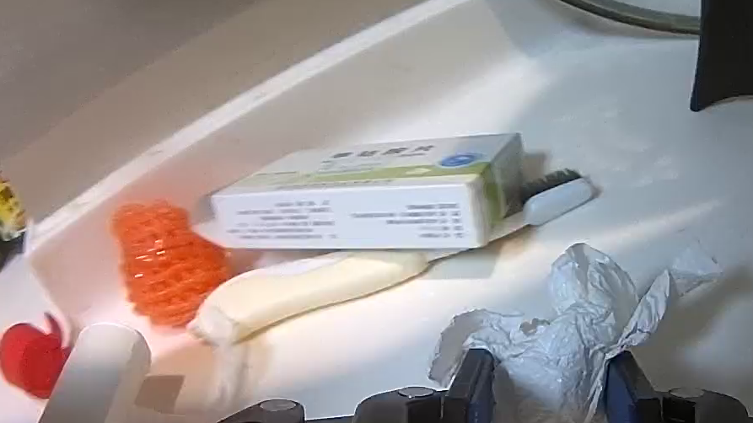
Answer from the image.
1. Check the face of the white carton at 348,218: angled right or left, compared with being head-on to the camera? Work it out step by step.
Normal (right, down, forward): (-0.44, 0.32, -0.84)
Result: Left.
